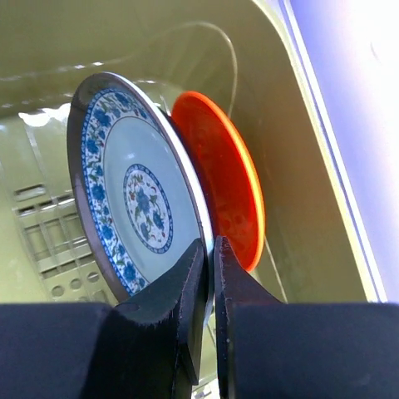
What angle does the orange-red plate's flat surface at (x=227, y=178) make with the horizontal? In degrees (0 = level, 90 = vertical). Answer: 88°
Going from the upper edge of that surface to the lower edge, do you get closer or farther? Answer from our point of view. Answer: Farther
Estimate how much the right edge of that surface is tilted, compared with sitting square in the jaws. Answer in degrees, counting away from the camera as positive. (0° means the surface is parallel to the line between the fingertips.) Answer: -59
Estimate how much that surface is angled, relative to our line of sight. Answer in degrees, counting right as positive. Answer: -62
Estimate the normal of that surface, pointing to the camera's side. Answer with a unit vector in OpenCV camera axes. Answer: (-0.88, 0.30, -0.36)
